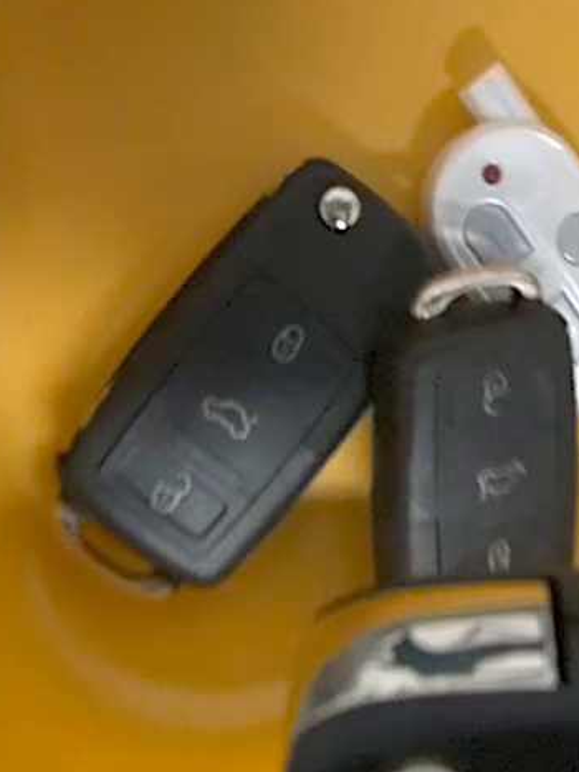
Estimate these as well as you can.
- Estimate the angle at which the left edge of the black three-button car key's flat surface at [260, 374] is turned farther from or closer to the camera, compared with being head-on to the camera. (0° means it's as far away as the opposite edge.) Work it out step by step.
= Normal (right, down, forward): [0.19, 0.07, -0.98]
Result: 9 deg closer
